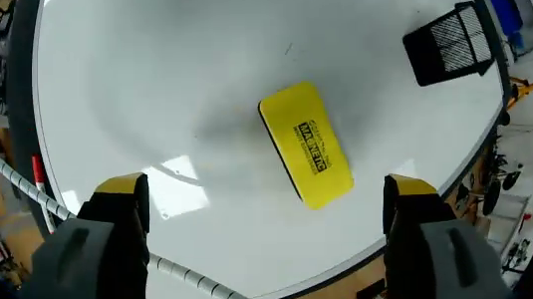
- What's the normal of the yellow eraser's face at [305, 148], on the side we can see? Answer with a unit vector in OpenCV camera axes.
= (0.09, 0.14, -0.99)
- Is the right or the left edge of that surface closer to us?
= Left.
